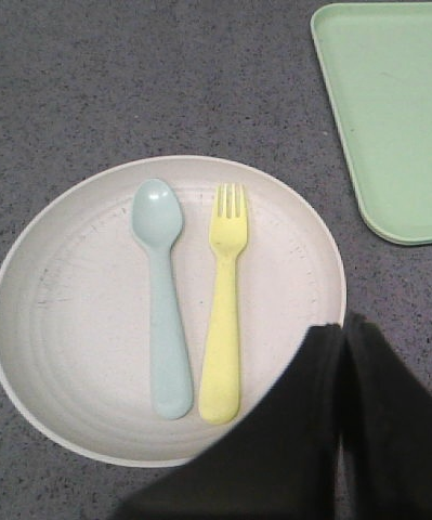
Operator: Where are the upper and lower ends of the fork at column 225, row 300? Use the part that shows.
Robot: column 231, row 184 and column 218, row 424
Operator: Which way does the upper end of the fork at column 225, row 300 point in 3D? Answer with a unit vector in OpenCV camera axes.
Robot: [0.05, -0.85, 0.52]
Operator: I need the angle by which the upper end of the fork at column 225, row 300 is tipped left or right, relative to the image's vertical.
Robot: 3 degrees right
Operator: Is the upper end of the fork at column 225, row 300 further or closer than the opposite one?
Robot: further
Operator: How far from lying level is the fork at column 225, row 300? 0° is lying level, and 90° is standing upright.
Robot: 2 degrees
